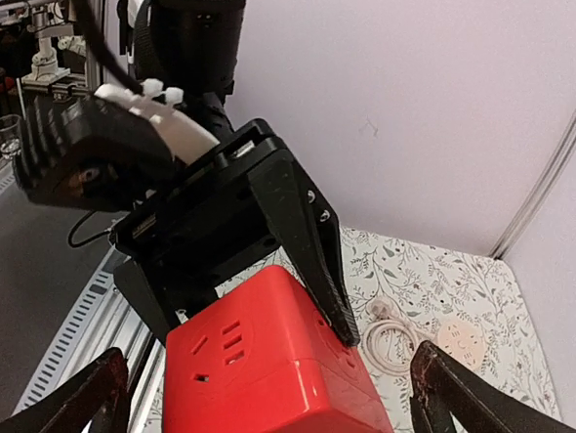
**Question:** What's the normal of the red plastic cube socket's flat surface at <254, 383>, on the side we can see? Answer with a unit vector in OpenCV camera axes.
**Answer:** x=-0.57, y=-0.64, z=-0.51

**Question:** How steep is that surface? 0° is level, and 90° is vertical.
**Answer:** 47°.

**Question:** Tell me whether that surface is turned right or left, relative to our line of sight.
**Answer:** Left.

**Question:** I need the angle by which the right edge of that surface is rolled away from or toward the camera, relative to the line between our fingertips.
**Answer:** Toward by 36°.

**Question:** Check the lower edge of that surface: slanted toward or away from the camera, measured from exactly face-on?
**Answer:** Toward.

